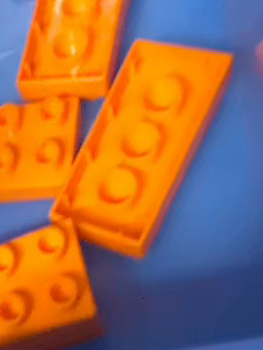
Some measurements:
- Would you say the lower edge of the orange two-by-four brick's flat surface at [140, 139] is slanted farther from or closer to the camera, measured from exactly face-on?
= closer
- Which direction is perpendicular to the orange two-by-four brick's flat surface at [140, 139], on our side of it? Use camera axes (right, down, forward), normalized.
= [-0.06, -0.45, -0.89]
